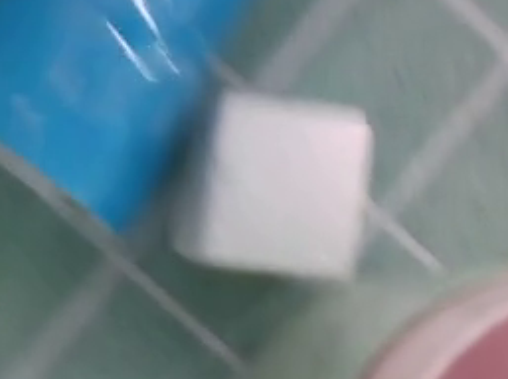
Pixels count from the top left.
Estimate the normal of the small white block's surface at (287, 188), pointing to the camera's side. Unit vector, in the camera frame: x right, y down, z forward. [0.23, -0.04, -0.97]
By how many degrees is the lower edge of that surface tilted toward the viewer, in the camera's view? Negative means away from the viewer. 2
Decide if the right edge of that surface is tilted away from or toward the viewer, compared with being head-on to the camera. away from the viewer
